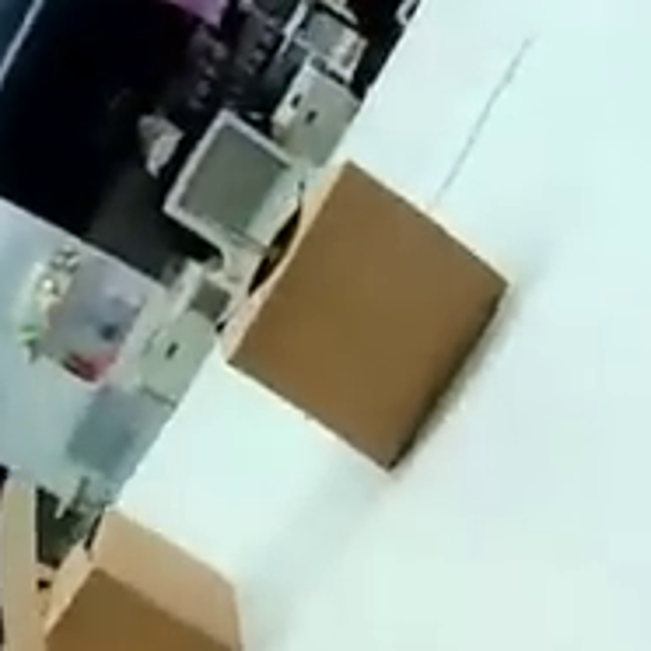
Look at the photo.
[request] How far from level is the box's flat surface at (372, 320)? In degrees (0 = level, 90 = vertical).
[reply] 89 deg
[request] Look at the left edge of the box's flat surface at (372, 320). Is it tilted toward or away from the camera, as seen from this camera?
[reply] toward the camera
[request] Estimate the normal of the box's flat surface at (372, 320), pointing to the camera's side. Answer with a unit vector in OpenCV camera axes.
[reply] x=0.20, y=0.13, z=-0.97
